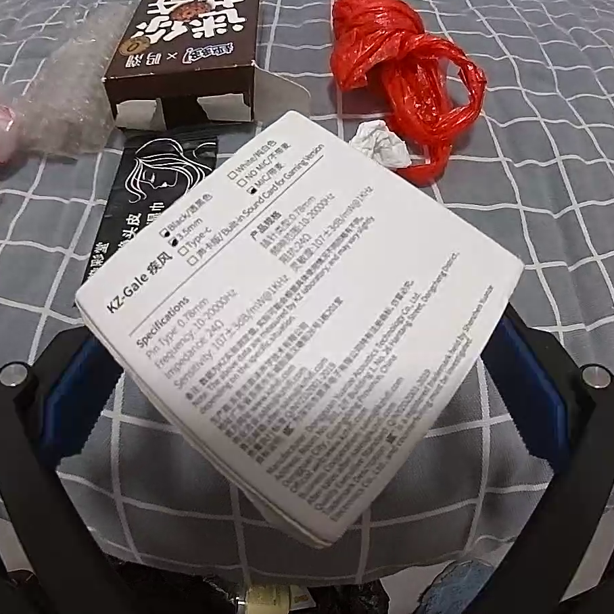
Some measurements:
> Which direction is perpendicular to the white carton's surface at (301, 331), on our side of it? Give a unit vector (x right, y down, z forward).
[0.10, -0.24, -0.97]
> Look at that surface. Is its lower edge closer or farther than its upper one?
closer
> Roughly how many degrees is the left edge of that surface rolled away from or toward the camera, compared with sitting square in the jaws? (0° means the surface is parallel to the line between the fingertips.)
6° toward
